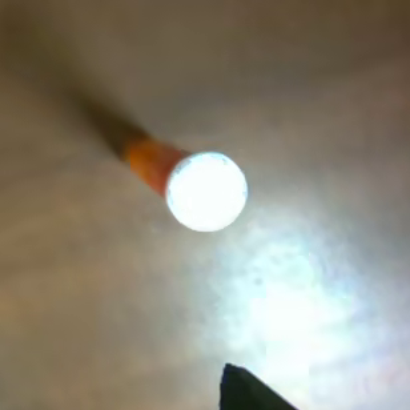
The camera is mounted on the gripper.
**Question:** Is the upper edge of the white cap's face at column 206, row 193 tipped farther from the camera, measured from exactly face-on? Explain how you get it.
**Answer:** Normal (right, down, forward): [0.34, 0.18, -0.92]
Result: no

